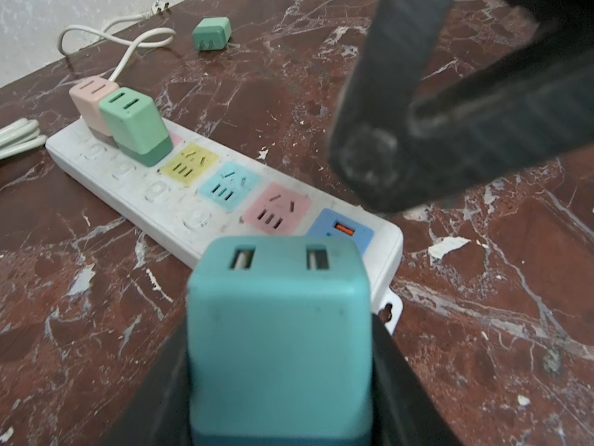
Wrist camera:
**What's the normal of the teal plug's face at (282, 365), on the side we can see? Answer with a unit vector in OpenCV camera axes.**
x=-0.05, y=0.28, z=-0.96

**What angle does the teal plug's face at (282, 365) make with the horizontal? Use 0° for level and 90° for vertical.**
53 degrees.

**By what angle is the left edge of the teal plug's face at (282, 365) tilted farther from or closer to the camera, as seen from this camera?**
6 degrees farther from the camera.

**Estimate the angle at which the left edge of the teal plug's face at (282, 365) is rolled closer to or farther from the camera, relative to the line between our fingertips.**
5 degrees farther from the camera.

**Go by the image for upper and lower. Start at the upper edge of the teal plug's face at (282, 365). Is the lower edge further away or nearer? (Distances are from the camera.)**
Further away.

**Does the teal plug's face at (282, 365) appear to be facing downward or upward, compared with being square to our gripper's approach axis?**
Upward.

